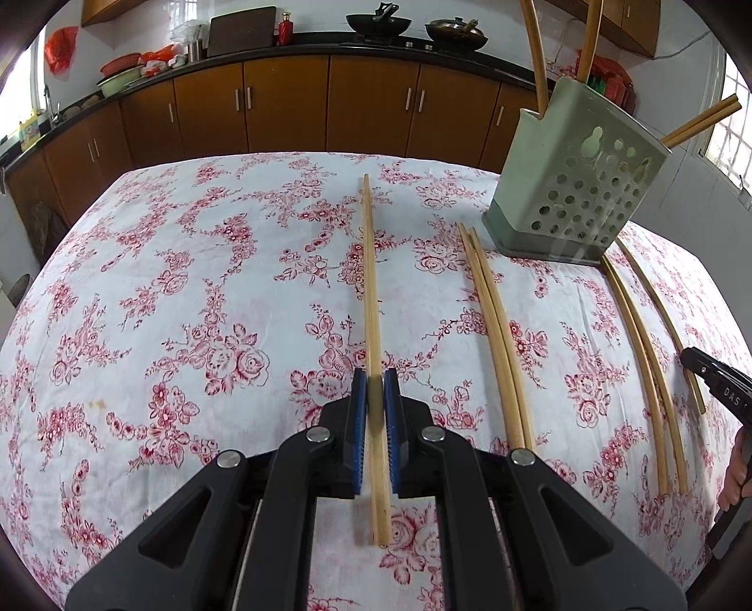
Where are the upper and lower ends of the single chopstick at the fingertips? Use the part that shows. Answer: <365, 174> and <382, 546>
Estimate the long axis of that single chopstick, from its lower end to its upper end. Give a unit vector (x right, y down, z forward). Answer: (-0.04, -0.79, 0.61)
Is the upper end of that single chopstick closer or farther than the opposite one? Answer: Farther
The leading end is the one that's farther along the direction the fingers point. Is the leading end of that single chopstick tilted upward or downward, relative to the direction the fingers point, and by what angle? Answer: 37° up
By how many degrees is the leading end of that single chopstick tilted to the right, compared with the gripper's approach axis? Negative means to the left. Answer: -3
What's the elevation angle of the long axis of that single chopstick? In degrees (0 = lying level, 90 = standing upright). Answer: 1°
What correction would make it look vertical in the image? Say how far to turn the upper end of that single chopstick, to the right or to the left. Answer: Turn it 3° right
